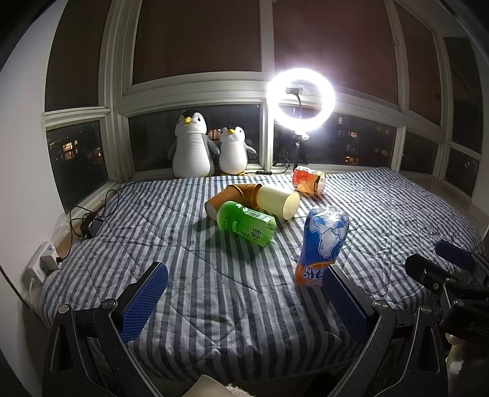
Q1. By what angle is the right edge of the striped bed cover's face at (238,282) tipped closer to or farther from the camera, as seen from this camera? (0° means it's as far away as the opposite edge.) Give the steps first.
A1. Normal (right, down, forward): [-0.01, -0.90, -0.44]
Result: 2° closer to the camera.

